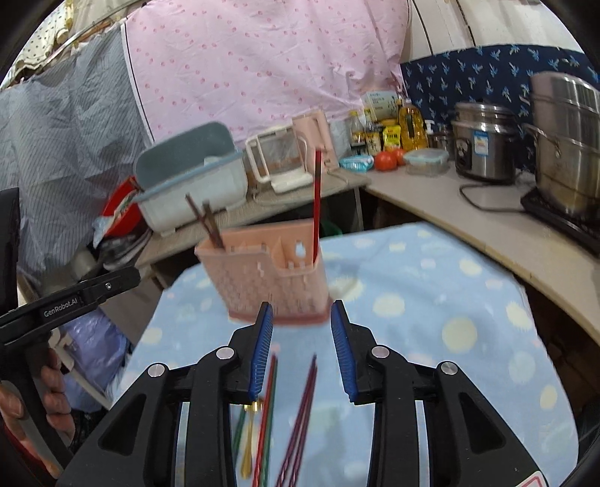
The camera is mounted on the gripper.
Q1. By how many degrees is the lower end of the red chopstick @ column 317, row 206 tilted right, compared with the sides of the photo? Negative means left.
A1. -2

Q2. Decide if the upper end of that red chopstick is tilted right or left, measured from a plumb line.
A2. Right.

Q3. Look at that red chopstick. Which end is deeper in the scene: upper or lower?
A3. The lower end.

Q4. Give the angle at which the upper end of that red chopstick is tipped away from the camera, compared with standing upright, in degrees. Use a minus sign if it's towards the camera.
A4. 9

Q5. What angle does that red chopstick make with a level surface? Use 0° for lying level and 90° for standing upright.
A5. 73°.

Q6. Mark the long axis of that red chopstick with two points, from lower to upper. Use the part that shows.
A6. column 314, row 263 and column 318, row 149

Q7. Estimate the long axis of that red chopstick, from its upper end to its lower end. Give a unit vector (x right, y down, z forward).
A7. x=-0.01, y=0.94, z=0.35

